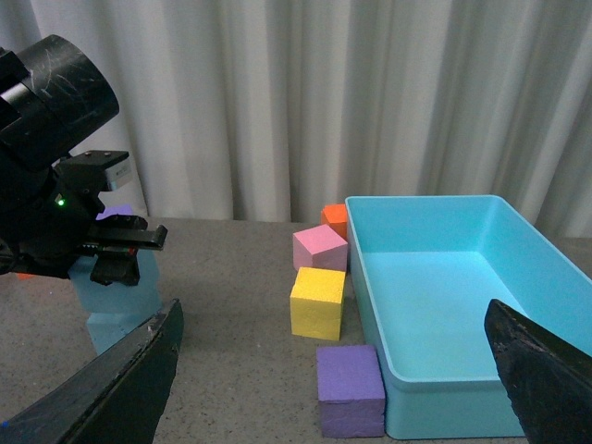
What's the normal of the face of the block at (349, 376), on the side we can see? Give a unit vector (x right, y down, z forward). x=-0.01, y=-0.85, z=-0.52
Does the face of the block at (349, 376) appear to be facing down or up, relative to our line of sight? Up
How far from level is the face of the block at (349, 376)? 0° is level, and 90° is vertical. 2°
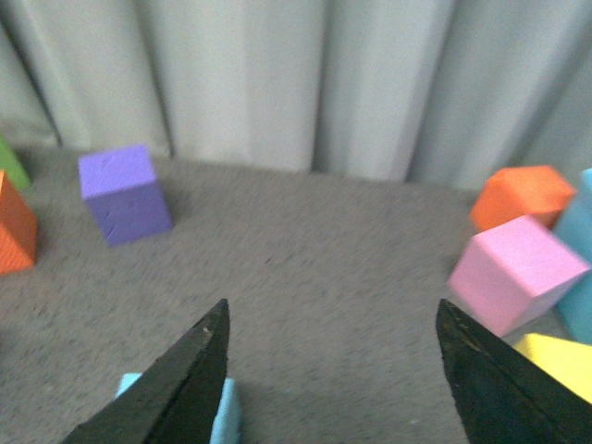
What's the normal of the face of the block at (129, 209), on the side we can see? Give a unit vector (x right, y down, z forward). x=0.43, y=0.66, z=-0.62
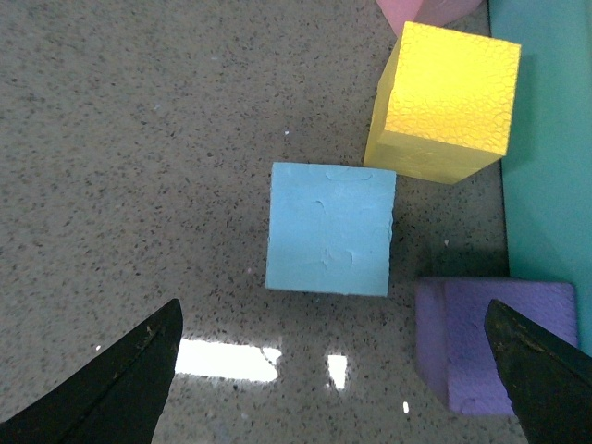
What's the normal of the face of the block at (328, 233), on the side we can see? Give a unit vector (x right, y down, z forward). x=-0.01, y=-0.06, z=-1.00
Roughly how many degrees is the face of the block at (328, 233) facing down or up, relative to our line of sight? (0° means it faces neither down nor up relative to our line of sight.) 2° up
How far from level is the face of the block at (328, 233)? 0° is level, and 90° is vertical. 2°
